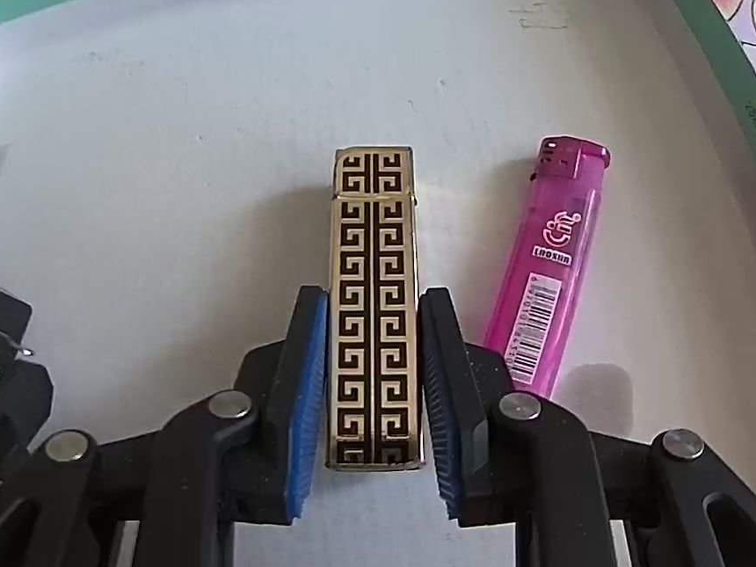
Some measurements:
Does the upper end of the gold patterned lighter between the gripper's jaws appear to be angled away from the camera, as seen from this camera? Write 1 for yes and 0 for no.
1
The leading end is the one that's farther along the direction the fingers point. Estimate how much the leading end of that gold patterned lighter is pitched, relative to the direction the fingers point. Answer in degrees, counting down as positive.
-42
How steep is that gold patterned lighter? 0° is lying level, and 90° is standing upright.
2 degrees
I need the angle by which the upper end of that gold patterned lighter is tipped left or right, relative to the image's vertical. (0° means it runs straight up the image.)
0 degrees
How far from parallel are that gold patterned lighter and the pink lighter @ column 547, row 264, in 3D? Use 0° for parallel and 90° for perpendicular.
22 degrees
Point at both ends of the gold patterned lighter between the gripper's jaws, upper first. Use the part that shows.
column 373, row 147 and column 370, row 469
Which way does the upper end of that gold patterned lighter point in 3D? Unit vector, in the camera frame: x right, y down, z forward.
x=0.00, y=-0.94, z=0.34
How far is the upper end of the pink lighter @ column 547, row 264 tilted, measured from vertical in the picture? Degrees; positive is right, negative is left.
16
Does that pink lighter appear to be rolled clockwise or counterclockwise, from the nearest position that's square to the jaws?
clockwise
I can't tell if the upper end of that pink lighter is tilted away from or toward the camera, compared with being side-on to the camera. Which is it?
away from the camera
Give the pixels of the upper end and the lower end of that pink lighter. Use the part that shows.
column 578, row 138 and column 509, row 388
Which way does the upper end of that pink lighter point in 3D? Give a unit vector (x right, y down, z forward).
x=0.37, y=-0.89, z=0.25
